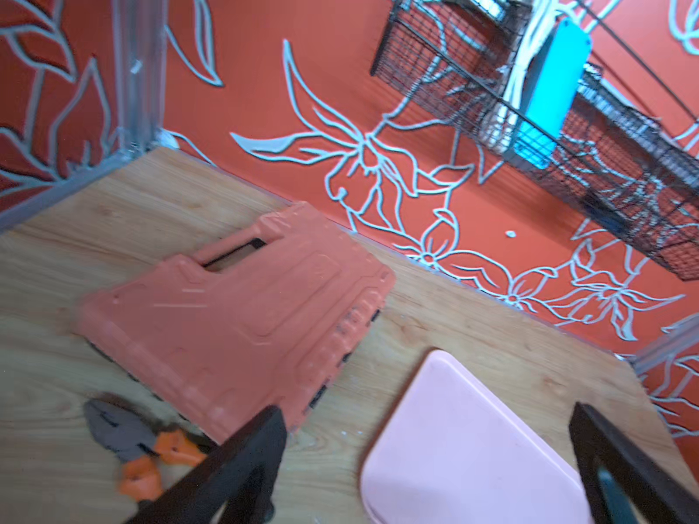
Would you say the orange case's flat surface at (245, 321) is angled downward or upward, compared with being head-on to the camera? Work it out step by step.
Normal (right, down, forward): (0.35, -0.67, -0.66)
Result: up
